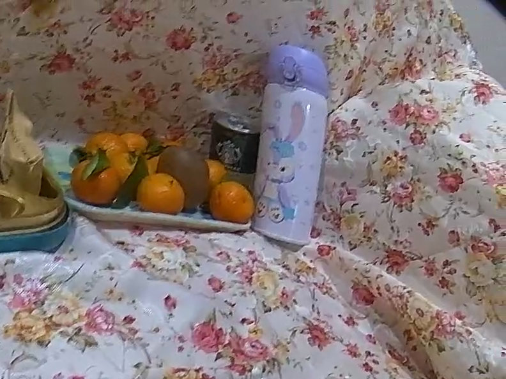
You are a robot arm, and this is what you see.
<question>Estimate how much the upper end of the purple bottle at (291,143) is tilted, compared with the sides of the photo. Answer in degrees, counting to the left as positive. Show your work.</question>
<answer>Ends: upper (297,47); lower (277,240)
Result: -6</answer>
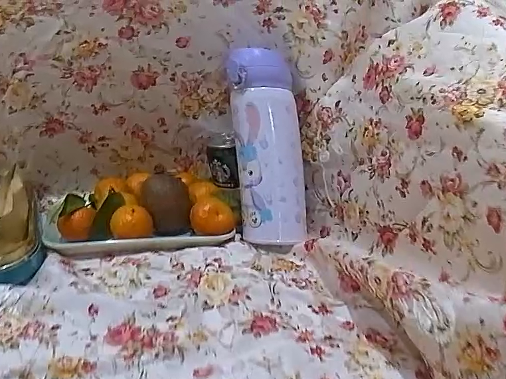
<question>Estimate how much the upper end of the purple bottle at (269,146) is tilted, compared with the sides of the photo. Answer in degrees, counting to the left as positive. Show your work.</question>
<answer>Ends: upper (258,47); lower (272,246)
Result: 4</answer>
